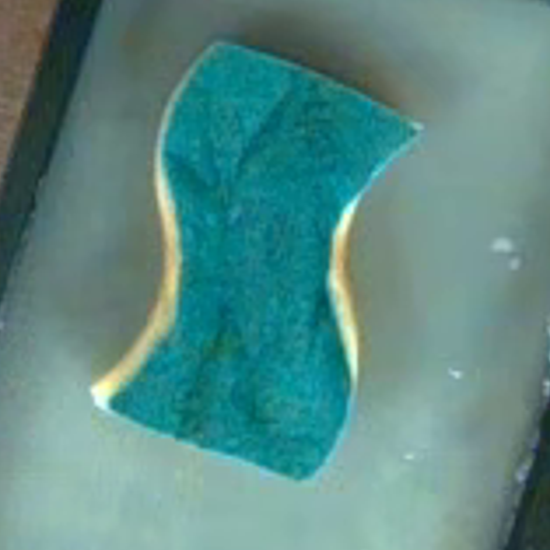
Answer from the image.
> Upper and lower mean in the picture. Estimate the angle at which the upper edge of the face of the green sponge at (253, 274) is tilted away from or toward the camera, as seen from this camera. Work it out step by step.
Normal (right, down, forward): [0.04, 0.10, -0.99]
Result: Toward by 6°
